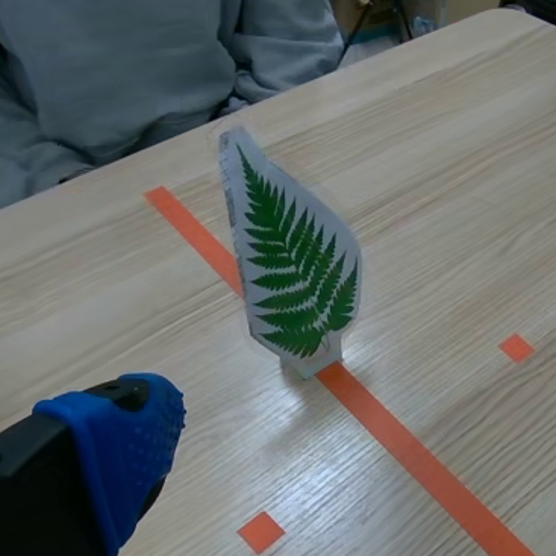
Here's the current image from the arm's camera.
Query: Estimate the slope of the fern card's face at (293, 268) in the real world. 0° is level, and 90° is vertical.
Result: 74°
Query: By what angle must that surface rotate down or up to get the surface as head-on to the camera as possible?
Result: Turn it up by 23°
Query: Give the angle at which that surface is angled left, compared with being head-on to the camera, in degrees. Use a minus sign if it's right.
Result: -31
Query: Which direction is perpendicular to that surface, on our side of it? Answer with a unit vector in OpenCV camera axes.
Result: (0.46, 0.35, -0.82)
